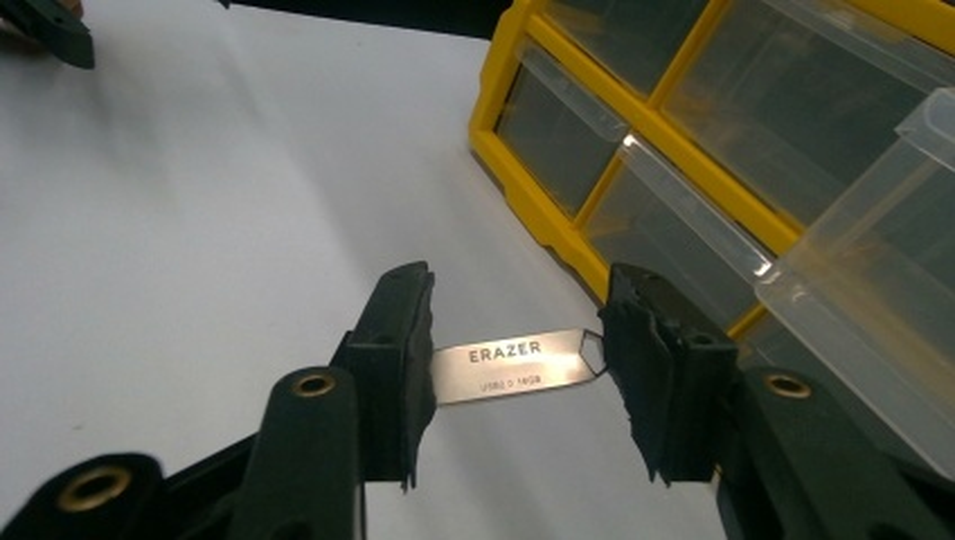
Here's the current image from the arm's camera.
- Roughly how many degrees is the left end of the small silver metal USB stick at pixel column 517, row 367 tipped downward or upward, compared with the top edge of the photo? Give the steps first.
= Ends: left column 433, row 381; right column 603, row 354
Result: Down by 9 degrees
